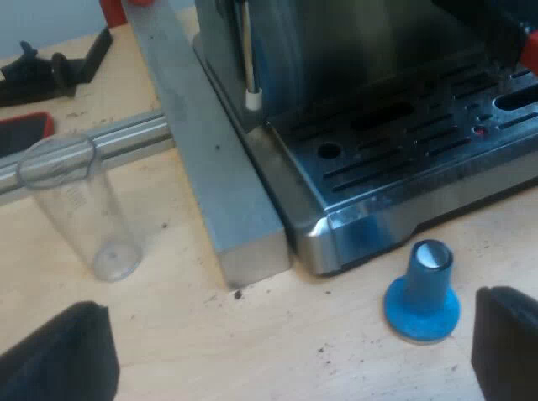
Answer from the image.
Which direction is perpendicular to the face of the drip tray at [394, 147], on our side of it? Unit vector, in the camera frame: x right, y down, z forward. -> x=-0.11, y=-0.66, z=-0.74
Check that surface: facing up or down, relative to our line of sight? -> up
